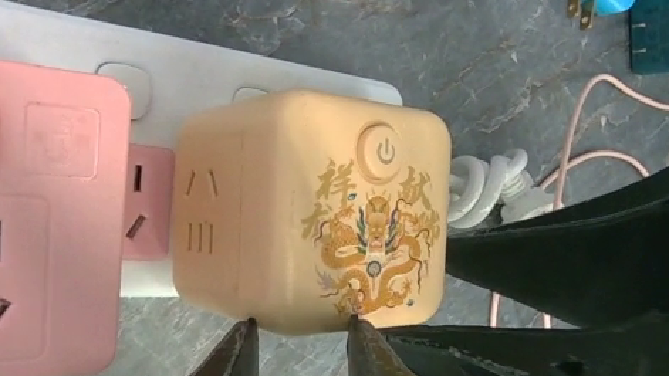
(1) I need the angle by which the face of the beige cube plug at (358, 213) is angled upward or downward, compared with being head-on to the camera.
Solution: Down by 3°.
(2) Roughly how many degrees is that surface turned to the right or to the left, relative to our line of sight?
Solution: Right by 36°.
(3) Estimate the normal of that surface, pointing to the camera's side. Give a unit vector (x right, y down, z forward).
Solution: (0.55, 0.01, -0.84)
